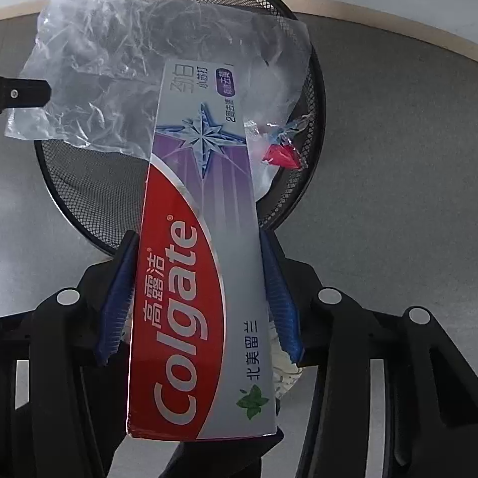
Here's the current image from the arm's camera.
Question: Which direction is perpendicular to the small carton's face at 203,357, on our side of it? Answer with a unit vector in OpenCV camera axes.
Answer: (0.28, -0.44, -0.85)

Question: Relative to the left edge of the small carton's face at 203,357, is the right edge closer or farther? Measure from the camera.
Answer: Farther

